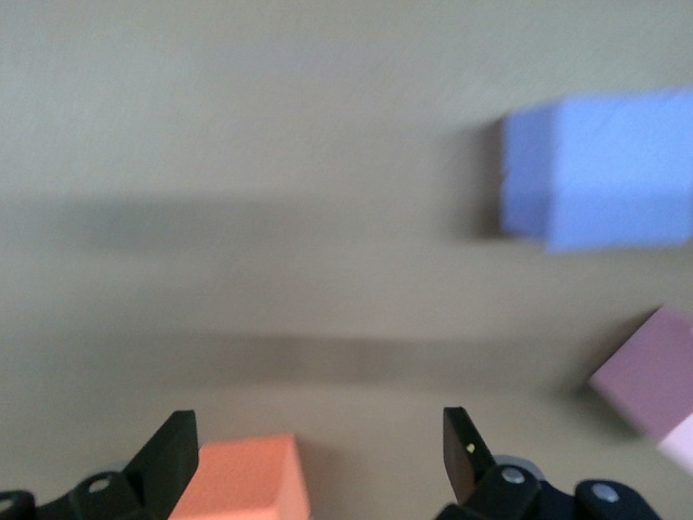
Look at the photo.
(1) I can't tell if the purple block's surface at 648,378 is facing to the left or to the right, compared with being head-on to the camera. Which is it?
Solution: To the left.
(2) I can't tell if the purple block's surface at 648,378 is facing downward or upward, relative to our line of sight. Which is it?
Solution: Upward.
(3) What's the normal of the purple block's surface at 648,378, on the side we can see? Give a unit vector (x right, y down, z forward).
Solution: (-0.77, -0.63, -0.13)
